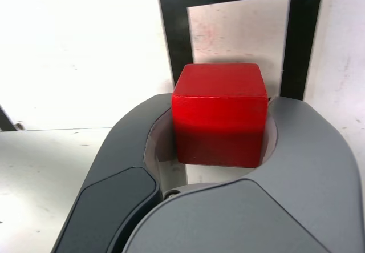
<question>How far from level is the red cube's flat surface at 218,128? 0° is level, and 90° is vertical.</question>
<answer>6°</answer>
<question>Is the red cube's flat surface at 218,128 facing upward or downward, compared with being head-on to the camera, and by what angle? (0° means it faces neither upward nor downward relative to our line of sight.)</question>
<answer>down by 32°</answer>
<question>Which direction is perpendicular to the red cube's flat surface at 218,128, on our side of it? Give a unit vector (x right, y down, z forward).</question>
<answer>x=-0.17, y=0.52, z=-0.84</answer>
